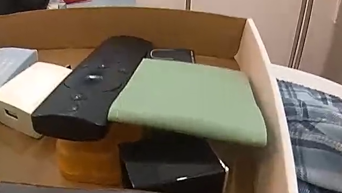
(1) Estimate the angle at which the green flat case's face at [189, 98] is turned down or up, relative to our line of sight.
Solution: 67° up
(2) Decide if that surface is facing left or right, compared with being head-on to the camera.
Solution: right
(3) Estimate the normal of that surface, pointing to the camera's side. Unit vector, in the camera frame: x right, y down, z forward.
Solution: [0.07, -0.92, -0.39]
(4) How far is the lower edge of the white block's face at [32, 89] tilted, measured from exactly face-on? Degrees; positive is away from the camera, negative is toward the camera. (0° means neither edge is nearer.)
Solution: -58
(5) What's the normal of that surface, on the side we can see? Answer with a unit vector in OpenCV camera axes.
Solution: [0.05, -0.82, -0.57]
